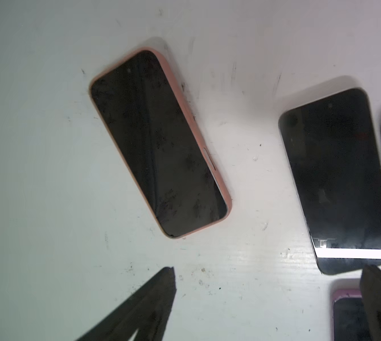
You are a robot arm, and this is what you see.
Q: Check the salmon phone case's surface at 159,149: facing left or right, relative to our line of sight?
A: left
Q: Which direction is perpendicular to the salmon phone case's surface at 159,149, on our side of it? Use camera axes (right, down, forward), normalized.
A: [-0.46, 0.22, -0.86]
